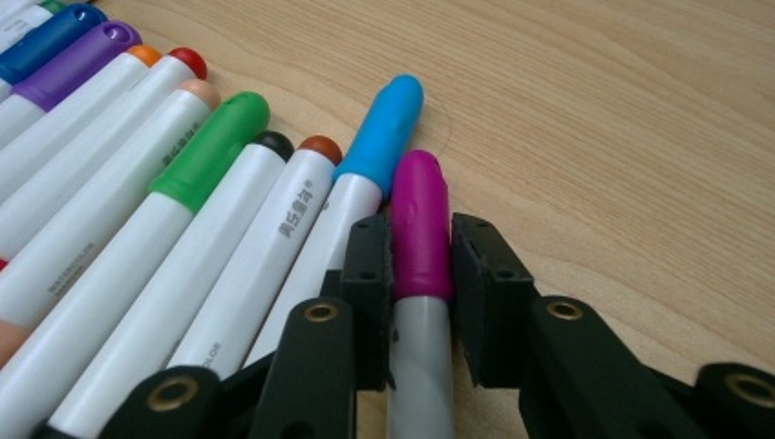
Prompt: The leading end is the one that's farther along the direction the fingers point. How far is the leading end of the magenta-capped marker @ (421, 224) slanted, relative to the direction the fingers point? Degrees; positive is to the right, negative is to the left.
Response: 0

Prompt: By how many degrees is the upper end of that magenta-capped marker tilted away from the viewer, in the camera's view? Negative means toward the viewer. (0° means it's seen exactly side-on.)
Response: 36

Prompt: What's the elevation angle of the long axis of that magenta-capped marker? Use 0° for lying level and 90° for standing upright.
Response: 5 degrees

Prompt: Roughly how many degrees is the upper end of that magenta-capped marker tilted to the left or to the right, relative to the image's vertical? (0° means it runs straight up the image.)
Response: 3 degrees to the left

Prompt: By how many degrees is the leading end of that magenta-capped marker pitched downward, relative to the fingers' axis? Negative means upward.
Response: -36

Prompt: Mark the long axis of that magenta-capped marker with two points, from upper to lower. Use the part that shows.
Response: (417, 150) and (425, 299)

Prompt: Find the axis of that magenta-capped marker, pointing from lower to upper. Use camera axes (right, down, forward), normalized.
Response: [0.01, -0.81, 0.59]

